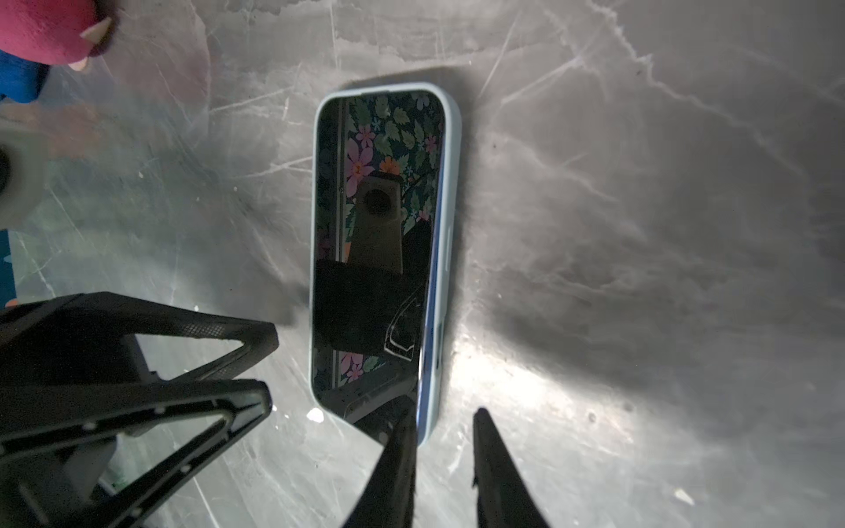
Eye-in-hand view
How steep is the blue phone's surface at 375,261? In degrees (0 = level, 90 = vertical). 1°
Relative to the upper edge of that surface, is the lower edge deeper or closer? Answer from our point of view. deeper
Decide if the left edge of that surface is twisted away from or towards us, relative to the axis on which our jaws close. away
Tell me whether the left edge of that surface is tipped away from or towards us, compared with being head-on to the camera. away
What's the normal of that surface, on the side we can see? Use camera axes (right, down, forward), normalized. [-0.43, 0.15, -0.89]
